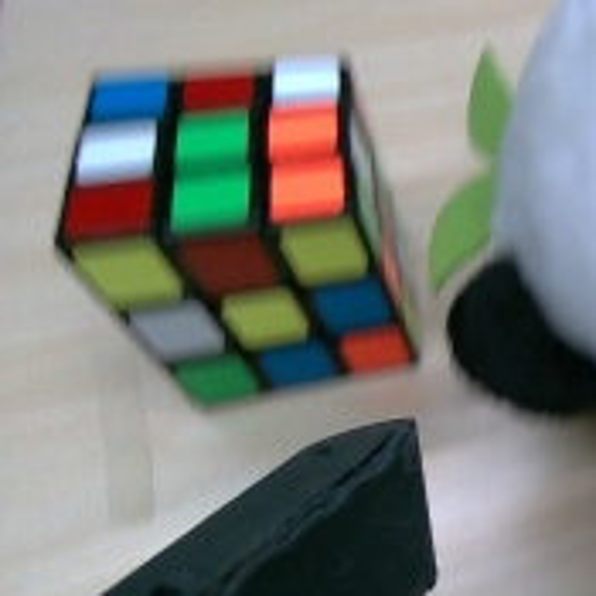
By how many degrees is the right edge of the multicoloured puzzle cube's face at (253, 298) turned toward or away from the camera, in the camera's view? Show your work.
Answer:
Normal (right, down, forward): [-0.02, 0.73, -0.68]
Result: Toward the camera by 4°
